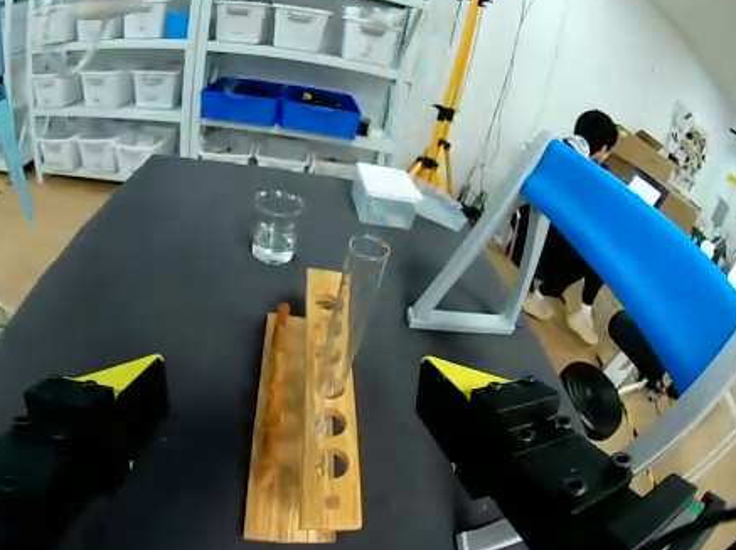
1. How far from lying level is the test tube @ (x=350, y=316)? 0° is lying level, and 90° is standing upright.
87°
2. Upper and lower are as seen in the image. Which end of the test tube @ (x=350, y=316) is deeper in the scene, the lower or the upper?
lower
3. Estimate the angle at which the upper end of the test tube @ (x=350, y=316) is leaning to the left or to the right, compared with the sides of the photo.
right by 16°
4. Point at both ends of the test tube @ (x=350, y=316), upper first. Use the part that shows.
(x=372, y=235) and (x=325, y=397)
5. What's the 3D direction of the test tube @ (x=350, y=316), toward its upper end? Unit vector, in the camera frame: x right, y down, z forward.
x=0.22, y=-0.77, z=-0.61
